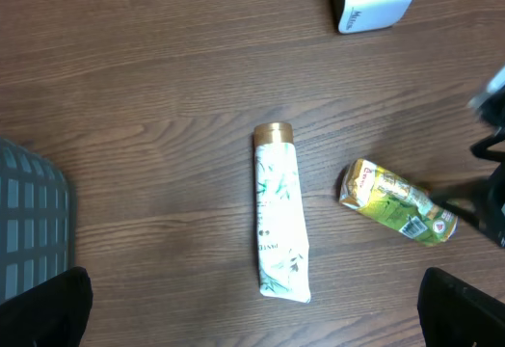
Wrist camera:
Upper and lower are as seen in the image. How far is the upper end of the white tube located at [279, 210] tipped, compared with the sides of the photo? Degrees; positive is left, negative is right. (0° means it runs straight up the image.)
4
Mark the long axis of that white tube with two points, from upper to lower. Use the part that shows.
[273, 123] and [287, 303]
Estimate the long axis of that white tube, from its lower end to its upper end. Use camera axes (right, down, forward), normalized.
[-0.07, -0.99, 0.16]
